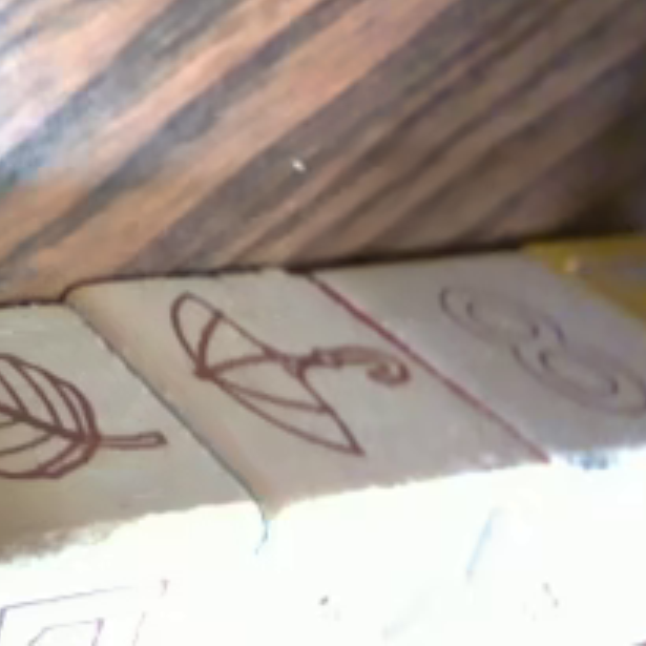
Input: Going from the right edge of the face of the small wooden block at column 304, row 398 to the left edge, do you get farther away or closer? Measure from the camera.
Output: closer
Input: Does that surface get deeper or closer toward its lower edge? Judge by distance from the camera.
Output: closer
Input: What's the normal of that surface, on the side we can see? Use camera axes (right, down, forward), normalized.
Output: (0.39, -0.75, -0.54)
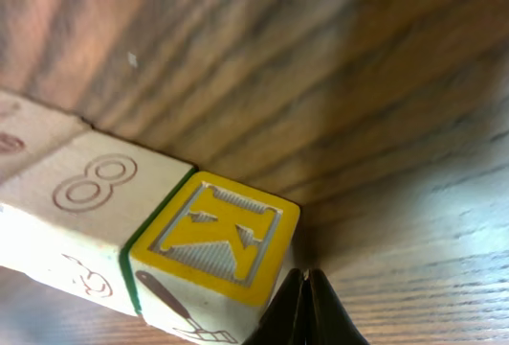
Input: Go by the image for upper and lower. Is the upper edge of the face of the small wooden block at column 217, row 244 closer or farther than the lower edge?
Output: farther
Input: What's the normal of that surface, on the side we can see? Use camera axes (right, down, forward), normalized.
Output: (0.10, -0.66, -0.74)
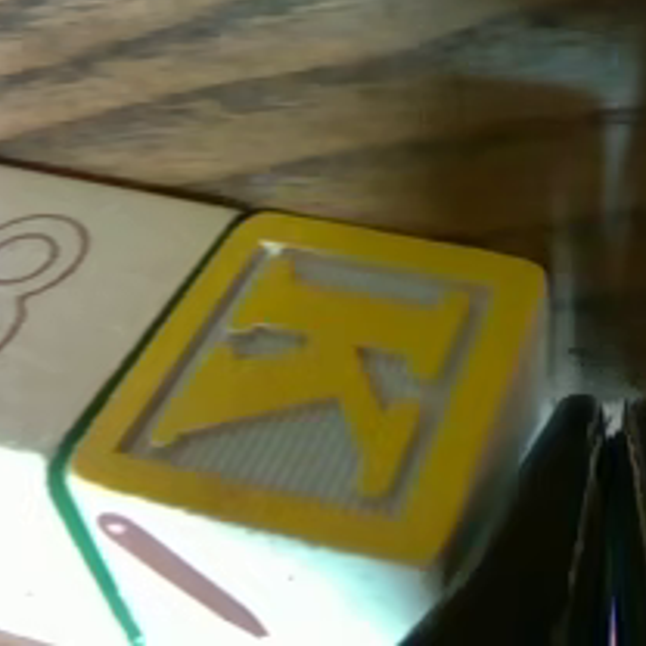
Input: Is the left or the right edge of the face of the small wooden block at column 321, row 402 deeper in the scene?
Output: left
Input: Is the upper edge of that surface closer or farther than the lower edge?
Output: farther
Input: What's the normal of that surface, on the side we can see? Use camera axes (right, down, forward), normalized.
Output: (-0.18, -0.60, -0.78)
